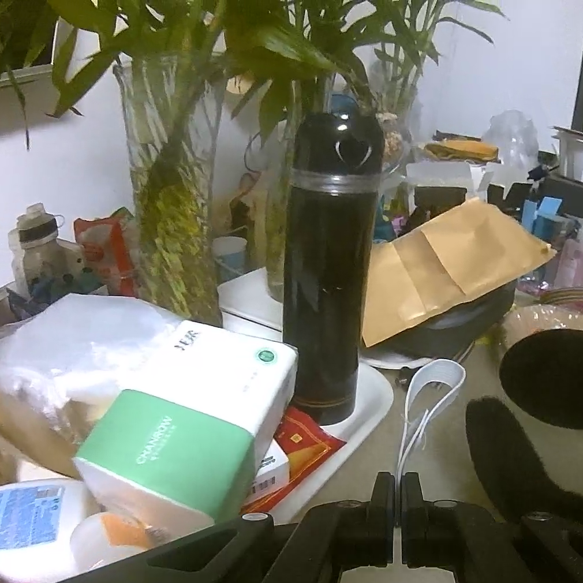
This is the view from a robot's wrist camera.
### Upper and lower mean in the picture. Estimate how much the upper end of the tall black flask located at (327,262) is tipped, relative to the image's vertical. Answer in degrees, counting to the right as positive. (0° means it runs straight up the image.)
3

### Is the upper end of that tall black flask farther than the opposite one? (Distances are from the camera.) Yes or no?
no

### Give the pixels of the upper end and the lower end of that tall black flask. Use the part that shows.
(340,101) and (322,425)

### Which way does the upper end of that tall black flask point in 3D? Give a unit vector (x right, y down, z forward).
(0.00, -0.93, -0.37)

